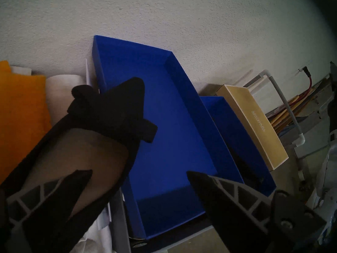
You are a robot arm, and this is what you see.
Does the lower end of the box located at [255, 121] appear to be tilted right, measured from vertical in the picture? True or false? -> True
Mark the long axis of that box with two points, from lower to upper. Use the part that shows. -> [280, 166] and [228, 81]
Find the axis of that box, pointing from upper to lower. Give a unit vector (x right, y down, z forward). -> [0.41, 0.85, -0.33]
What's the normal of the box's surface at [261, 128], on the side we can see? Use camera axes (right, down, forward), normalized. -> [0.48, -0.51, -0.72]
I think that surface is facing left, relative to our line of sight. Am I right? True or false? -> False
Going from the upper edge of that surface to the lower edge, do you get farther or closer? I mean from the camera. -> Closer
